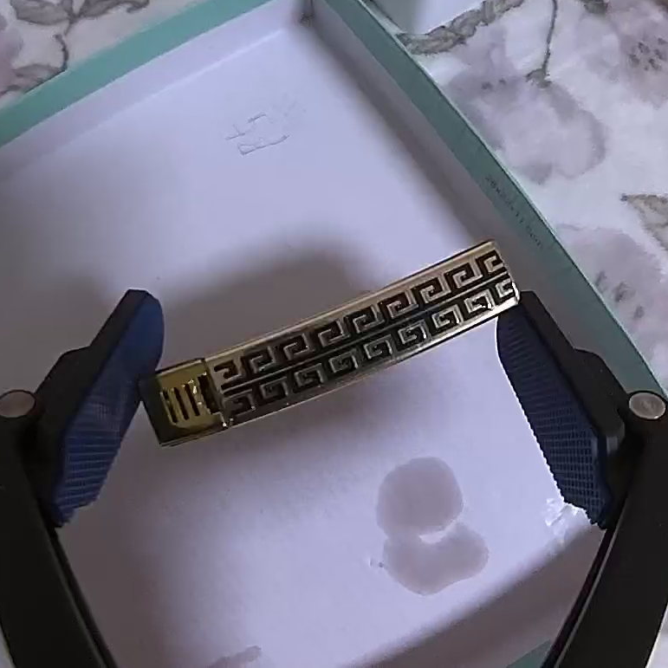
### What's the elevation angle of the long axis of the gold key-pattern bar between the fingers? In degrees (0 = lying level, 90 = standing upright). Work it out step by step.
Ends: right x=508, y=266; left x=147, y=419
Axis, left to right (right, down, forward): [0.92, -0.40, 0.05]
Up: [-0.02, -0.14, -0.99]
Result: 0°

